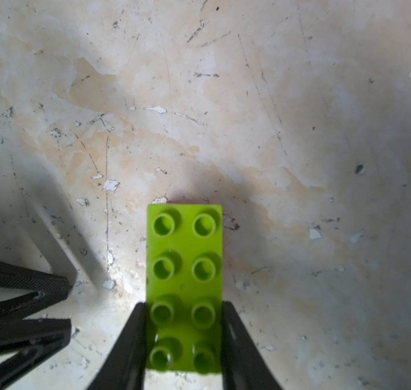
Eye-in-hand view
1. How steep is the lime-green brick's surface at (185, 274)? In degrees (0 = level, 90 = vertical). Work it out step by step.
Normal (right, down, forward): [0.08, -0.01, -1.00]
Up: [0.06, 0.00, -1.00]
Result: 1°
